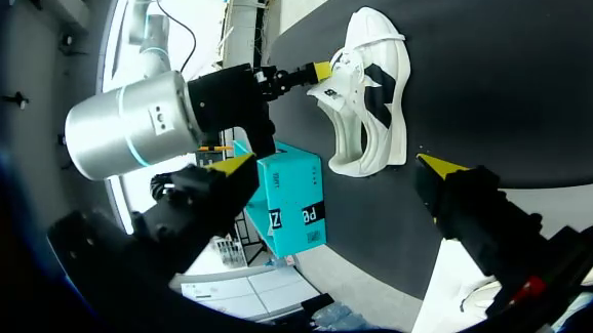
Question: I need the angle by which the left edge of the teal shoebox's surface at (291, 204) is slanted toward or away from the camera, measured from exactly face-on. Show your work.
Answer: Normal (right, down, forward): (0.46, 0.20, -0.86)
Result: toward by 28°

